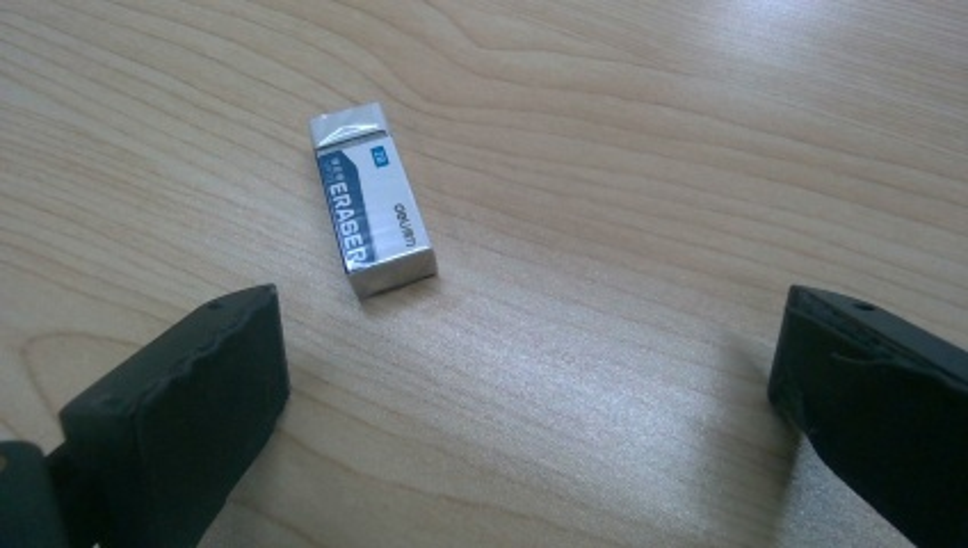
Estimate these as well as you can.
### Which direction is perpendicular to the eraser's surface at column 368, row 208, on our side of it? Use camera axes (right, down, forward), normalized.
x=0.01, y=-0.43, z=-0.90

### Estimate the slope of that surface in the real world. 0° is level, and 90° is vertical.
1°

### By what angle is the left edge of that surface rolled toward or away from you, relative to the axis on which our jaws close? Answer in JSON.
{"direction": "none", "degrees": 0}

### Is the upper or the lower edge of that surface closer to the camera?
lower

